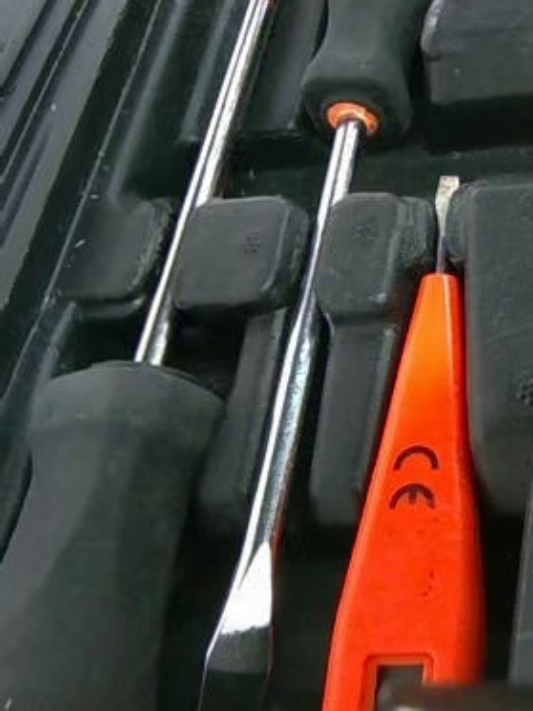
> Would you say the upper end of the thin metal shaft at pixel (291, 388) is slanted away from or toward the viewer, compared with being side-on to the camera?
away
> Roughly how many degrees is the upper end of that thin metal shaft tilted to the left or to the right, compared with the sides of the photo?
right by 11 degrees
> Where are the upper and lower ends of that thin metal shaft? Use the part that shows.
(345, 116) and (230, 705)
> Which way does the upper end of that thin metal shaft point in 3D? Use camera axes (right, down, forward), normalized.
[0.16, -0.91, 0.38]
